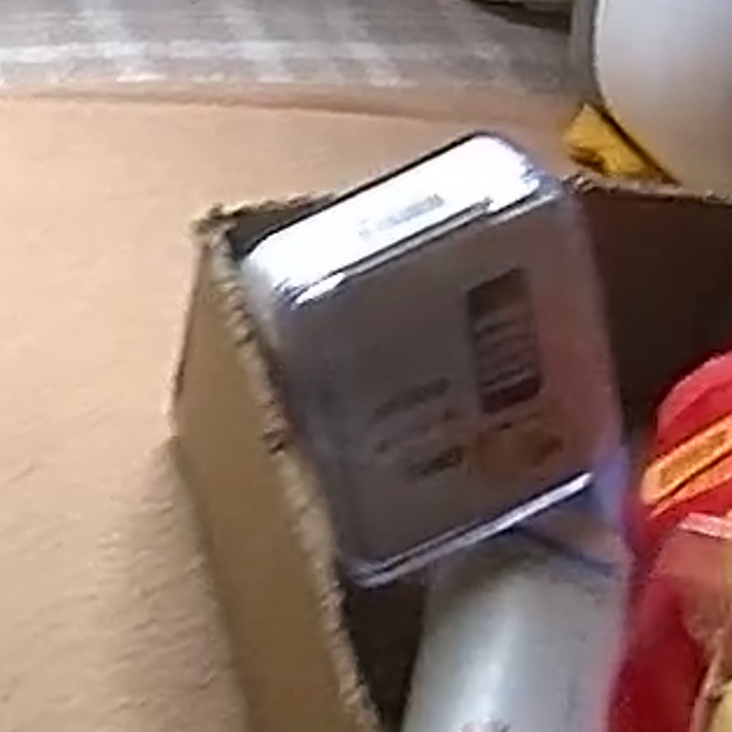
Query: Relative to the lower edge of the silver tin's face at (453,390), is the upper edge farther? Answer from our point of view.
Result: nope
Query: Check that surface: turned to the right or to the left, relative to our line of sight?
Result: to the right
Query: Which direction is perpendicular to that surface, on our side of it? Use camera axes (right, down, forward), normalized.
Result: [0.39, 0.44, -0.81]
